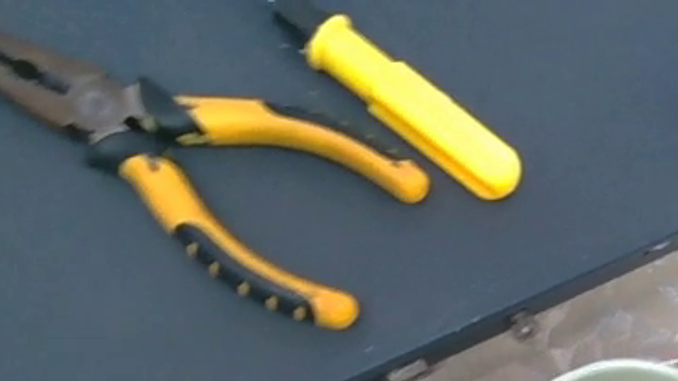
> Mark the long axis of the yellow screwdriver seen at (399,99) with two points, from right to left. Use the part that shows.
(517,185) and (267,2)
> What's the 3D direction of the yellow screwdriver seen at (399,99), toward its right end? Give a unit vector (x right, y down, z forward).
x=0.79, y=0.55, z=-0.28
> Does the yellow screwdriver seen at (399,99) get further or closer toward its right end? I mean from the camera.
closer
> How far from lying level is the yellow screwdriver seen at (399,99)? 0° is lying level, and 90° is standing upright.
1°
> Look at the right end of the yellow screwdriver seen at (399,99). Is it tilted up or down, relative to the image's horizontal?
down
